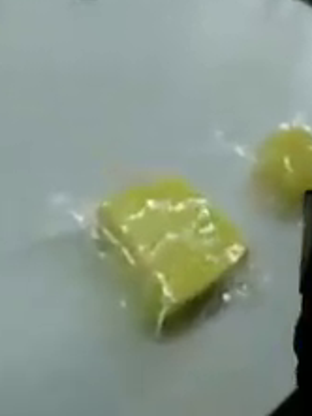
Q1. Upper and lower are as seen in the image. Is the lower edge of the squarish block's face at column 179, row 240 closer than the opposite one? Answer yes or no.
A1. yes

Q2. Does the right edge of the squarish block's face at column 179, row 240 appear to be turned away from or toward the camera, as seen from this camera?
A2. away

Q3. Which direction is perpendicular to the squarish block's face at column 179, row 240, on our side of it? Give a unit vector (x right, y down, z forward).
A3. (0.34, -0.57, -0.75)

